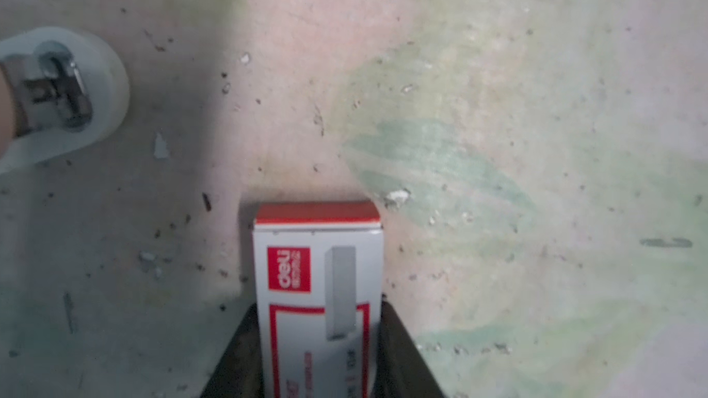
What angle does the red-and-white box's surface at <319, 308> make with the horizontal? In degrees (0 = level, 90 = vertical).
5°.

